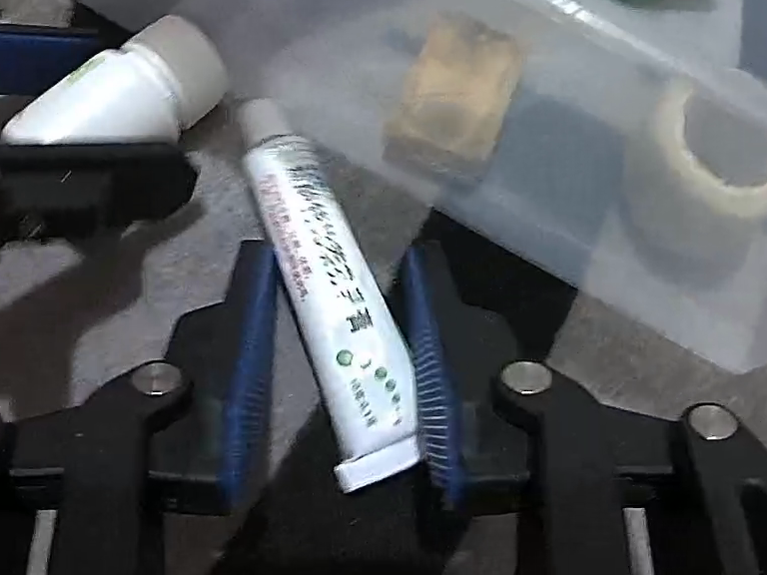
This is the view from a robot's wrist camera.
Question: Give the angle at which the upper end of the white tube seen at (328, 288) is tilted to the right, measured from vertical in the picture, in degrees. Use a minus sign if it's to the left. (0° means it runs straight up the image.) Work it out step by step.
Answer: Ends: upper (258, 97); lower (402, 475)
Result: -21

